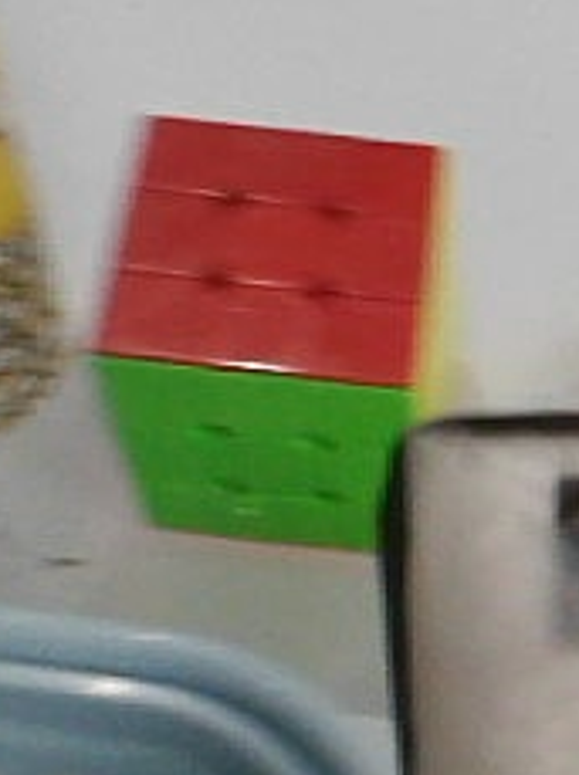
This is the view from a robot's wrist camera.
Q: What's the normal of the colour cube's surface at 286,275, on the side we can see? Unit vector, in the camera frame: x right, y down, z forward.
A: [-0.07, -0.57, -0.82]
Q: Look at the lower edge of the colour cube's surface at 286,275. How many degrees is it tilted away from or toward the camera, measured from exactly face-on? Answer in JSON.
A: {"direction": "toward", "degrees": 39}
